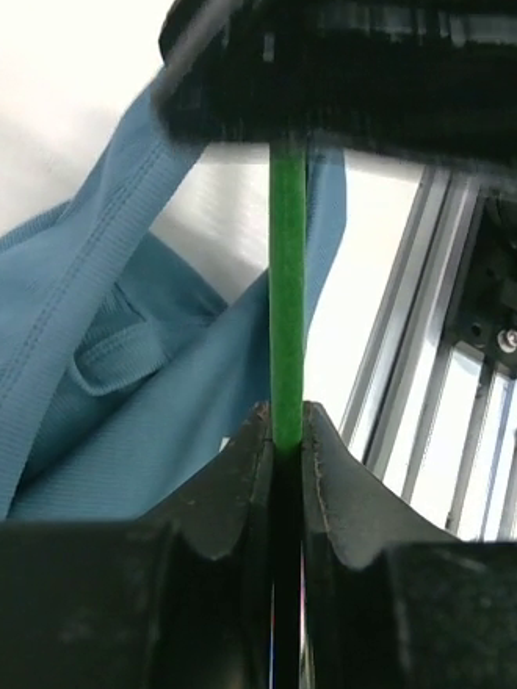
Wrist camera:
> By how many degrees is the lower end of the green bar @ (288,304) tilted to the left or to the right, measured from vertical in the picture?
To the right by 1 degree
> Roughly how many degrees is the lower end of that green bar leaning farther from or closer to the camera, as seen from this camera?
Farther from the camera by 6 degrees
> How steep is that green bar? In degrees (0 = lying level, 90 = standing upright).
24 degrees
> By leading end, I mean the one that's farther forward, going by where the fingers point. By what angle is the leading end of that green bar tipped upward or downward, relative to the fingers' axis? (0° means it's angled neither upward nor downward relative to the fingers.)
Upward by 49 degrees
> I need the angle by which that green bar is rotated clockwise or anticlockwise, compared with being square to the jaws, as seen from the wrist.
0 degrees
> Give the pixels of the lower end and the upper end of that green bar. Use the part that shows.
(289,458) and (286,147)
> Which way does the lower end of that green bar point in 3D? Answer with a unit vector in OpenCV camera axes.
(0.02, 0.99, 0.16)
